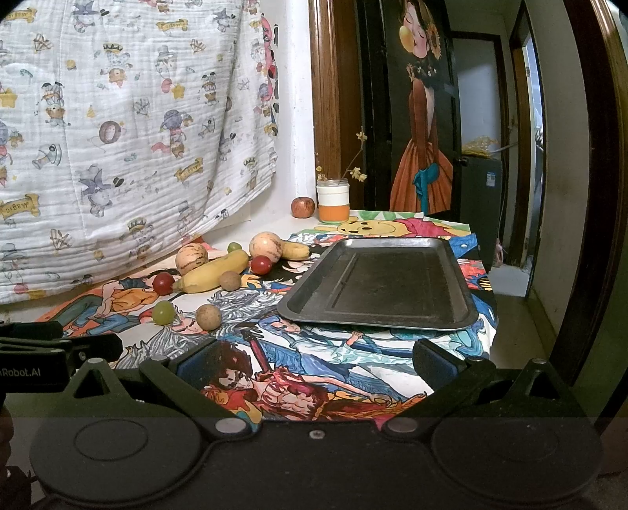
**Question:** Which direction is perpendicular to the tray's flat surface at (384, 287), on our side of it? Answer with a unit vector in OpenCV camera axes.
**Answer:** x=-0.09, y=-0.95, z=-0.31

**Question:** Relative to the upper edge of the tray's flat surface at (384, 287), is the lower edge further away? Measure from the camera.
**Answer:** no

